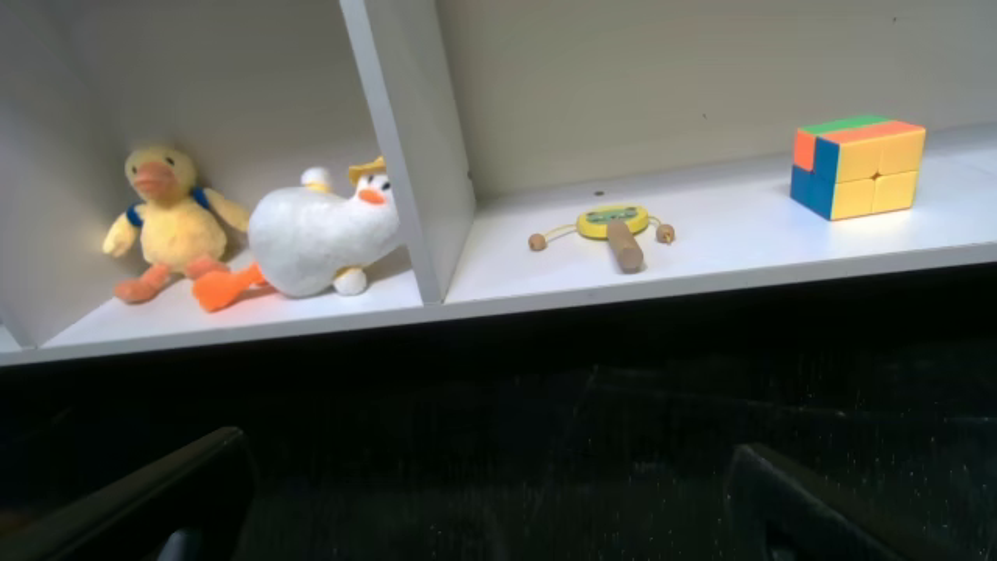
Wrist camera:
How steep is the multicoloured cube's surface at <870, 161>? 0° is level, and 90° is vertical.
90 deg.
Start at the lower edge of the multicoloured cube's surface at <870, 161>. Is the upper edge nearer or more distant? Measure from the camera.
Nearer.
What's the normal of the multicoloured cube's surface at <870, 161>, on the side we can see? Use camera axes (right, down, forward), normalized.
(-0.04, 0.48, -0.88)
